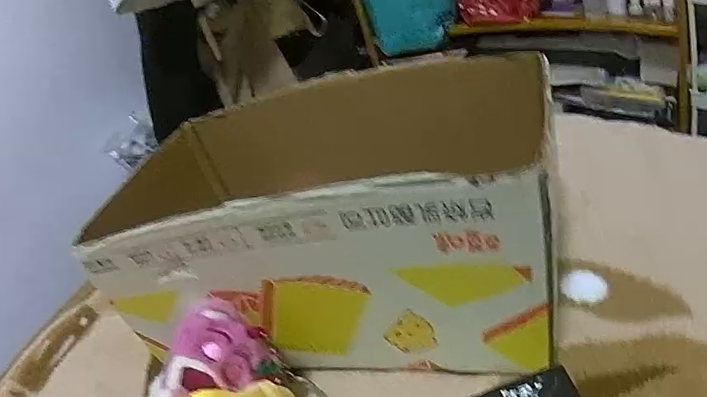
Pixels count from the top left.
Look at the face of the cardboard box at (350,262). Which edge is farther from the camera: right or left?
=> Left
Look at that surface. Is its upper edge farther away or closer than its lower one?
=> Closer
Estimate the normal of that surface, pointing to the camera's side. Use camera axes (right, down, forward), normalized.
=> x=-0.26, y=0.57, z=-0.78
